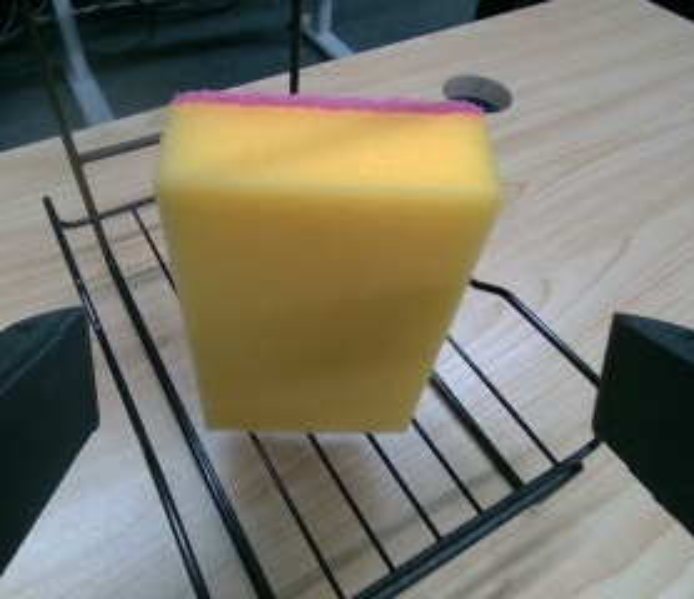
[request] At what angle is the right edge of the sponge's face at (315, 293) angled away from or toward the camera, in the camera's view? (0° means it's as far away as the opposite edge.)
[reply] 1° away
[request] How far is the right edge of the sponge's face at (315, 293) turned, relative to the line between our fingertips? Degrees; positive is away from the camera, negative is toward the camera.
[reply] -1
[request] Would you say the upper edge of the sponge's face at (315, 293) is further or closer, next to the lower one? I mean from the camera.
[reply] Closer
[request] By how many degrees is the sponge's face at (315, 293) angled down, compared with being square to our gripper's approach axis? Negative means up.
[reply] 33
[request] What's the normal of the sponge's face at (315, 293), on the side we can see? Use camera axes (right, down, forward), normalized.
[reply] x=0.05, y=0.77, z=-0.63
